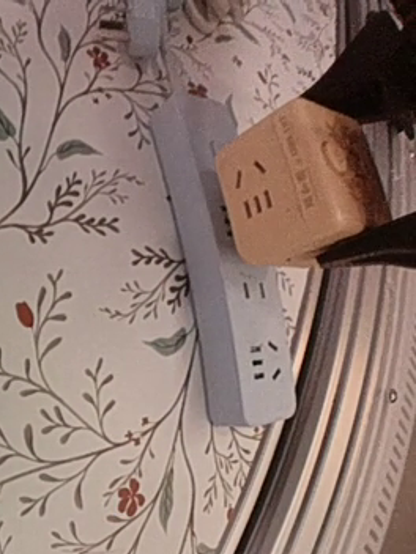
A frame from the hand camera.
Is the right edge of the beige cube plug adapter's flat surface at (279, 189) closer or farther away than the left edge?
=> Closer.
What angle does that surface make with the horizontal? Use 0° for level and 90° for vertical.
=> 88°.
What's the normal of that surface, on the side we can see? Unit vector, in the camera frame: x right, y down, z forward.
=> (-0.74, 0.02, -0.68)
